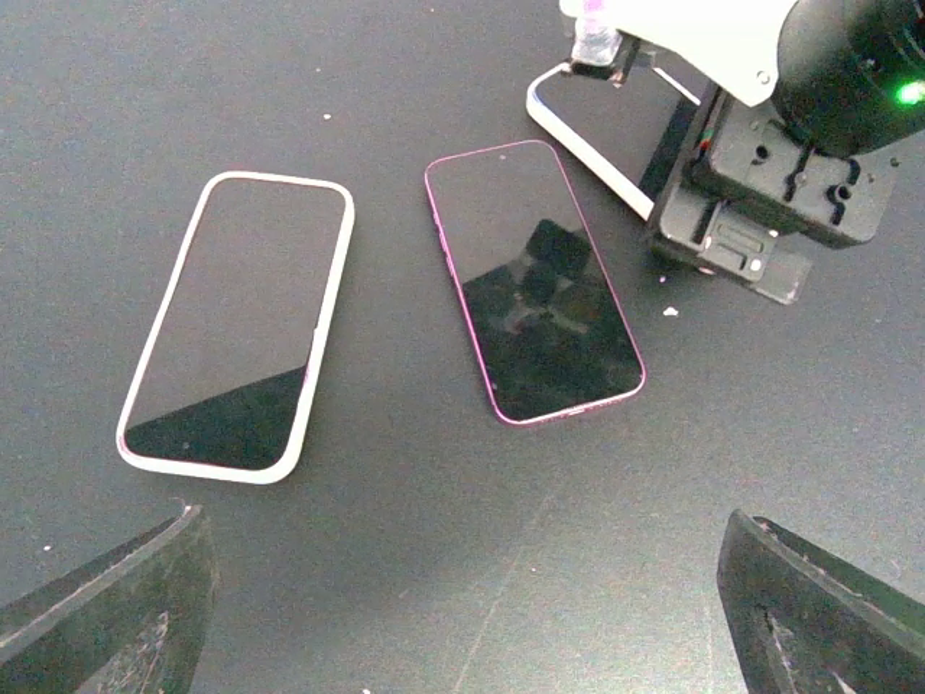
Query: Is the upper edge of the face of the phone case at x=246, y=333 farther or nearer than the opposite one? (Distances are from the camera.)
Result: farther
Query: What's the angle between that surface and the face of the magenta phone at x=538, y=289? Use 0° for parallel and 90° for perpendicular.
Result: 2 deg
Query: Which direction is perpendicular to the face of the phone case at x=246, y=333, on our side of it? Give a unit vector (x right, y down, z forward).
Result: x=0.04, y=-0.39, z=-0.92
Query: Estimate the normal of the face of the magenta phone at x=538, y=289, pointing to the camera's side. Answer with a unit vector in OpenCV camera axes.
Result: x=0.02, y=-0.37, z=-0.93
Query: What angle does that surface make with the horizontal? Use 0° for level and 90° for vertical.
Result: 1 deg
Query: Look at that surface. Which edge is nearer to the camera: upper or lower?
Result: lower
